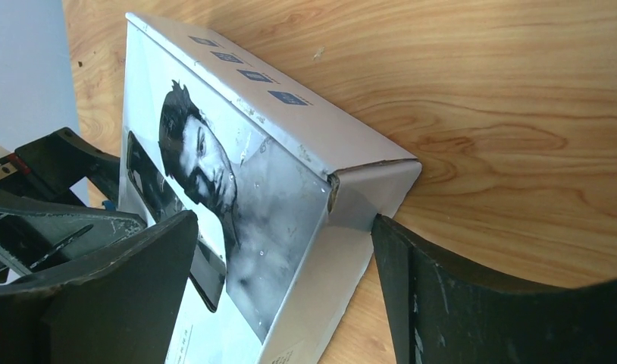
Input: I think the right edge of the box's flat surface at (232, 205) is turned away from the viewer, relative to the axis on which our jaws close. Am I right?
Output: Nope.
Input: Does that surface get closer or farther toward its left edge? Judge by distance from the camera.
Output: Farther.
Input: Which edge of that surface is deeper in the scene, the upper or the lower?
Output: Lower.
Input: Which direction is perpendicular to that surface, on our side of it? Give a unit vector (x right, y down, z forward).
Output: [-0.68, 0.13, -0.72]
